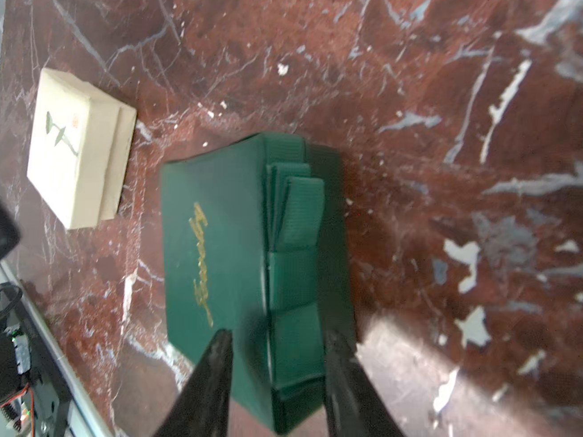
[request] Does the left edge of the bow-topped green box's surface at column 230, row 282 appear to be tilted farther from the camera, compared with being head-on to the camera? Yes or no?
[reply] yes
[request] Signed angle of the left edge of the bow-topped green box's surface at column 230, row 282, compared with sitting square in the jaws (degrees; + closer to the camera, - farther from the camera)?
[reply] -50
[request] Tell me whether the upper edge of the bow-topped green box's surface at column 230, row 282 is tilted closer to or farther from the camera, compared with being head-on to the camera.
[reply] closer to the camera
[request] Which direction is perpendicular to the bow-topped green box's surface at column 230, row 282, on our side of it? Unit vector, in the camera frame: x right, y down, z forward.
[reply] [-0.74, 0.09, -0.67]
